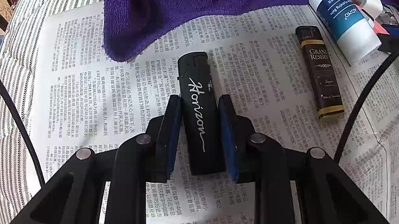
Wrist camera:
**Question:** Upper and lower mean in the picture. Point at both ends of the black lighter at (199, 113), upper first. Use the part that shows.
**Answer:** (190, 52) and (208, 174)

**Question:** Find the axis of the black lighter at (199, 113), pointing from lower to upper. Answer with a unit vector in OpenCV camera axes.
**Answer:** [-0.14, -0.95, 0.27]

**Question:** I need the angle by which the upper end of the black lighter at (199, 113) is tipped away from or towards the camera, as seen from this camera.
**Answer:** 17 degrees away from the camera

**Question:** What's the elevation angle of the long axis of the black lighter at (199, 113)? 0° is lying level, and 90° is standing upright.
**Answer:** 1 degree

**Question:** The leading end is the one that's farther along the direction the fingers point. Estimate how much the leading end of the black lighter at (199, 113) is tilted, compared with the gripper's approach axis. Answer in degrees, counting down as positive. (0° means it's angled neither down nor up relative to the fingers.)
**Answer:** -41

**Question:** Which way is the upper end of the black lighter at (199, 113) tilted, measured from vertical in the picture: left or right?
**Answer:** left

